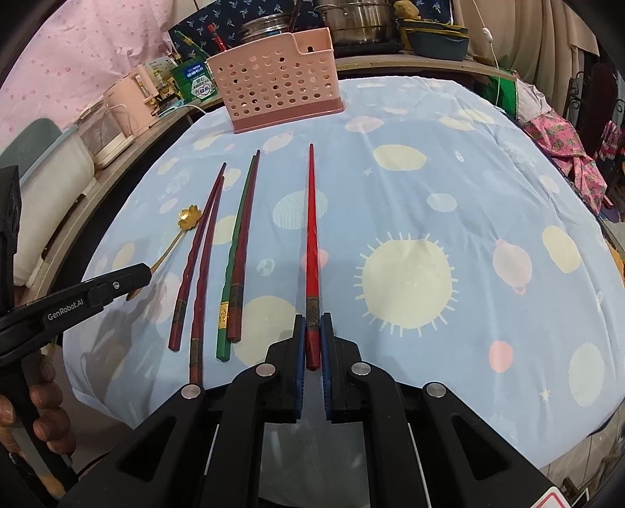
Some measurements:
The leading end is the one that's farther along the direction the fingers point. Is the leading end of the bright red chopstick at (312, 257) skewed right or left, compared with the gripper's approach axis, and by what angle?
left by 1°
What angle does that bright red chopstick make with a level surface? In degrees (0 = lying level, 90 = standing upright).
4°
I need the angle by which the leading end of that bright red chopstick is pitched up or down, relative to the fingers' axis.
up by 36°
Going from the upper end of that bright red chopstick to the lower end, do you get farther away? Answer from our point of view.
no
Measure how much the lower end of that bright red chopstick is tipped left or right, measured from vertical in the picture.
0°
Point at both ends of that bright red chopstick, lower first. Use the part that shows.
(313, 370) and (311, 143)
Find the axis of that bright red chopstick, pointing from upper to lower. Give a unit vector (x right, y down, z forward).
[0.01, 0.75, -0.66]
